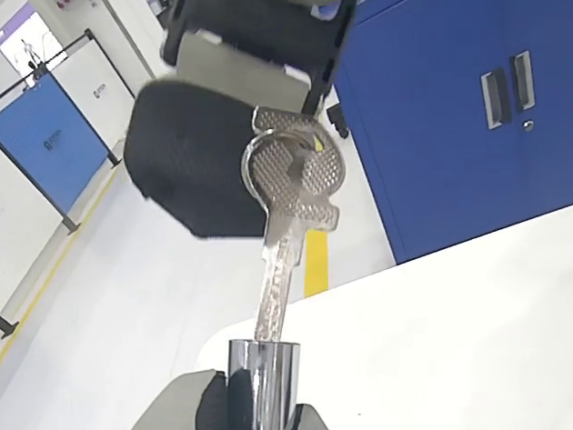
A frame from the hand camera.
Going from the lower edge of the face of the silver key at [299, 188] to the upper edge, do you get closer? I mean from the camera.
No
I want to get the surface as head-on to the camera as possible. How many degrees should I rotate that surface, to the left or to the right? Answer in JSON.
{"turn": "left", "degrees": 17}
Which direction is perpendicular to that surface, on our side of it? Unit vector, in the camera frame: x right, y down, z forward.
(0.27, -0.15, -0.95)
